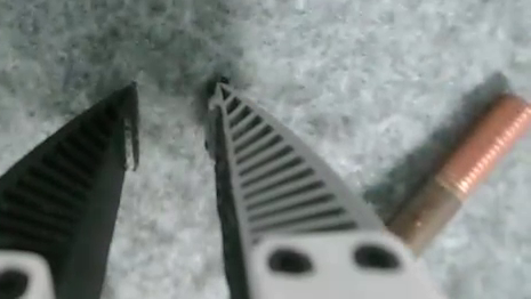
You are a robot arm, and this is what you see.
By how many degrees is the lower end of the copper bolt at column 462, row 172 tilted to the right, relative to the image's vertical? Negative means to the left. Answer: -39
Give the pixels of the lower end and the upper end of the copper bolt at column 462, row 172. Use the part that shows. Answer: column 404, row 243 and column 521, row 99
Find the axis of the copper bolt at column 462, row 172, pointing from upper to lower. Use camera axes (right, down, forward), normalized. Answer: (-0.65, 0.76, 0.01)
